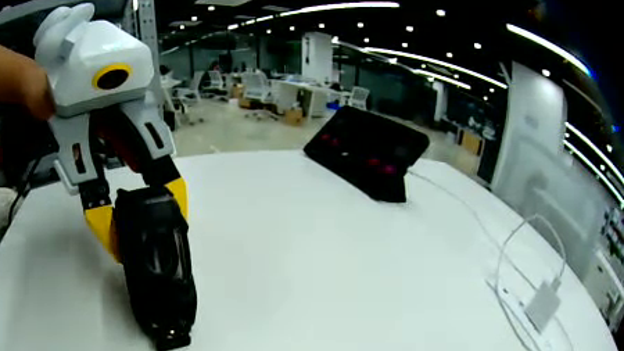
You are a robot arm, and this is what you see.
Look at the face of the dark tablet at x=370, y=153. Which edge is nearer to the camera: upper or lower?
The lower edge
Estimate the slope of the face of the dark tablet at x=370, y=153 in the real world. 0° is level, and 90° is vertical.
56°
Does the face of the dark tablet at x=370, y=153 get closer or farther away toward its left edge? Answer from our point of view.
Farther away
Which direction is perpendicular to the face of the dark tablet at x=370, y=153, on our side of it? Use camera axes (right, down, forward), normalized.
[-0.56, -0.46, -0.69]
